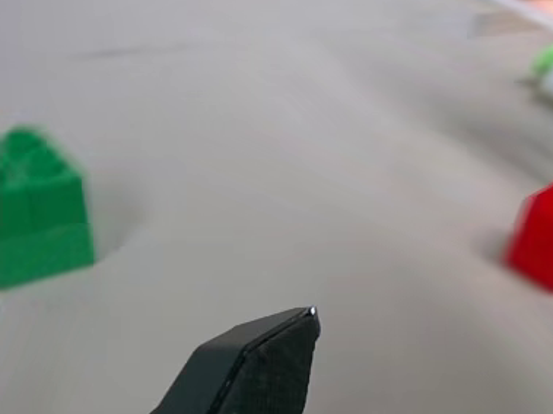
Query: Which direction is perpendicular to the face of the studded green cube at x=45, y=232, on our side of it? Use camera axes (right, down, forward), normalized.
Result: (0.49, 0.48, -0.72)
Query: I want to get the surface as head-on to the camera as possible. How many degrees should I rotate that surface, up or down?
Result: Turn it up by 32°
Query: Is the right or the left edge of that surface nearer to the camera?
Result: Left
